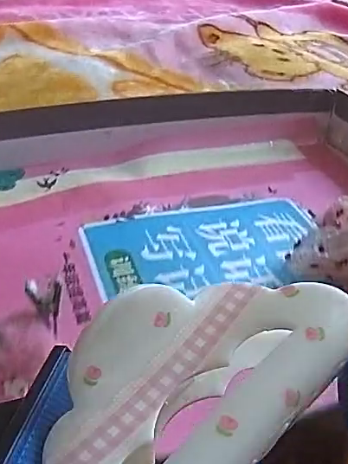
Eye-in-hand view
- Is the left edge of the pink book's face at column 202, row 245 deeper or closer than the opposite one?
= Closer.
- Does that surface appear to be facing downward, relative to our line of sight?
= No.
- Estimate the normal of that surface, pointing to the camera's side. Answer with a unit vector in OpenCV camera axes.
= (0.08, -0.79, -0.61)
